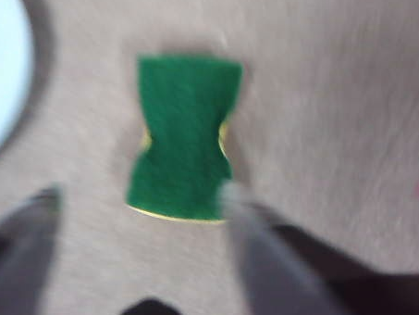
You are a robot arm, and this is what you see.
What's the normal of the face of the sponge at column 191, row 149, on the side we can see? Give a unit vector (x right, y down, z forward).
(-0.05, 0.00, -1.00)
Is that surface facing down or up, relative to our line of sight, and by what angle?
Up by 1 deg.
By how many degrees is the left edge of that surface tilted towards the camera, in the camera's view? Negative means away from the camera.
-5
